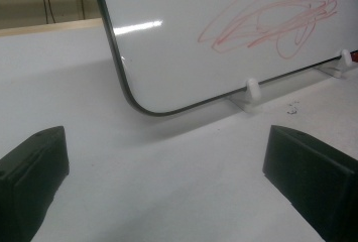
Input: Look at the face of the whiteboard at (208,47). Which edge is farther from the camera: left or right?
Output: the right edge
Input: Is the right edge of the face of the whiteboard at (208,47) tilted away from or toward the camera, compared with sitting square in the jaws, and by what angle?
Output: 22° away from the camera
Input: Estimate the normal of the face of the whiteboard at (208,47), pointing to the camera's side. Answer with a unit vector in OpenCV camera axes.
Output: (0.51, -0.02, -0.86)
